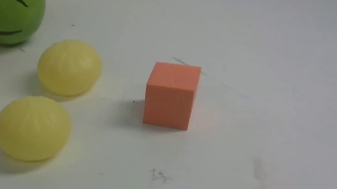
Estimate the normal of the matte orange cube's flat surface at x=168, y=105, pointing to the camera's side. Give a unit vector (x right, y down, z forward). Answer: (-0.16, 0.53, -0.84)
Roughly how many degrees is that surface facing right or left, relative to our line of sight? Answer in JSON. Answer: {"direction": "left", "degrees": 11}
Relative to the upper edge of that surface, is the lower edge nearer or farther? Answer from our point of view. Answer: farther
